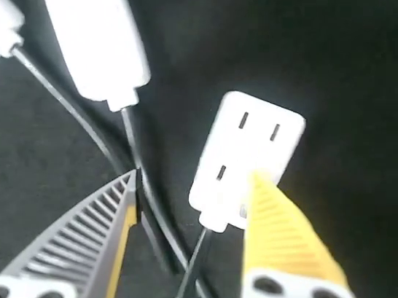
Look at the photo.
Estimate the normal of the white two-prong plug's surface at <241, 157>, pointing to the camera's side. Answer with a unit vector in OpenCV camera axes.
x=-0.13, y=0.14, z=-0.98
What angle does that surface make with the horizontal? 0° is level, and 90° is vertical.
3°
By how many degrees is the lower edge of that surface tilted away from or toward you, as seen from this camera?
Away by 9°
